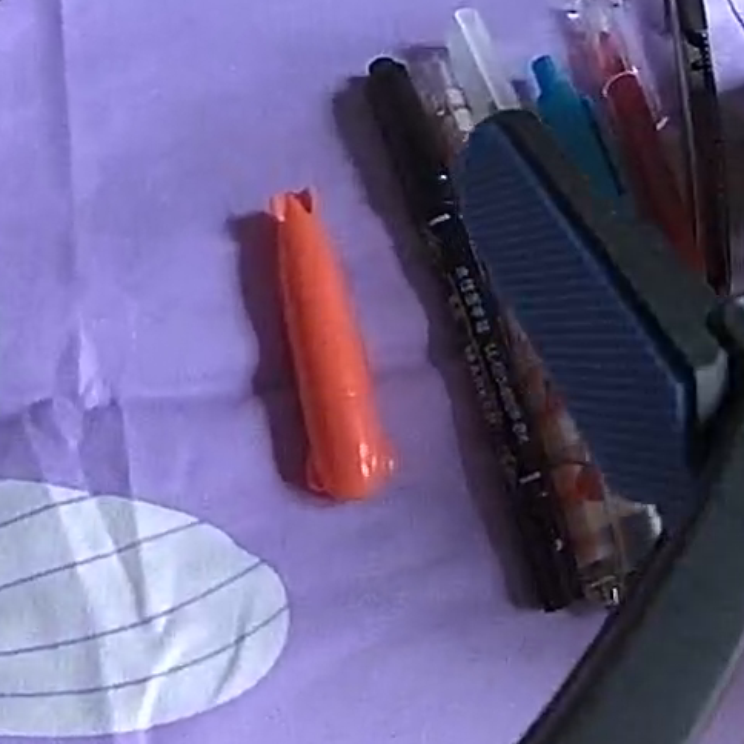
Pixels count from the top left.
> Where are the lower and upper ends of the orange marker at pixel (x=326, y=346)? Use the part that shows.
(x=360, y=499) and (x=290, y=191)
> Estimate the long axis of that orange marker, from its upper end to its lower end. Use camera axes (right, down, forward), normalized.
x=0.25, y=0.93, z=-0.26
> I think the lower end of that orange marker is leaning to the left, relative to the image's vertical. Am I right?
No.
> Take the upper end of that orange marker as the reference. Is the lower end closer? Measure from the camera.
Yes.
